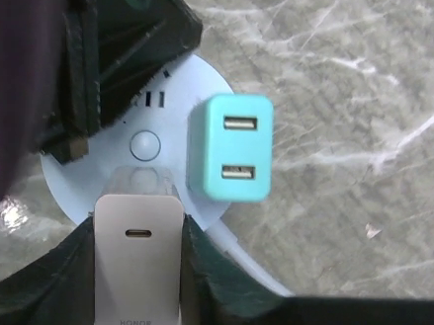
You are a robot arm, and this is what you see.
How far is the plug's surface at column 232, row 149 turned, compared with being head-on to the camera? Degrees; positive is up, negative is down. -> 0
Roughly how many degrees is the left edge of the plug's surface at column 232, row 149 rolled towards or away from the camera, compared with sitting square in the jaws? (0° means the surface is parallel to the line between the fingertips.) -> Towards by 3 deg.
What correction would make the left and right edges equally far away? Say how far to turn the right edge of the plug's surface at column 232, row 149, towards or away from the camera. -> Turn it towards the camera by 14 deg.
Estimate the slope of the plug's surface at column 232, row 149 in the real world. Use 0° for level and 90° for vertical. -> 2 deg.
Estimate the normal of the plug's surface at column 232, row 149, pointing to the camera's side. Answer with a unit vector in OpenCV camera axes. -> [0.20, 0.02, -0.98]
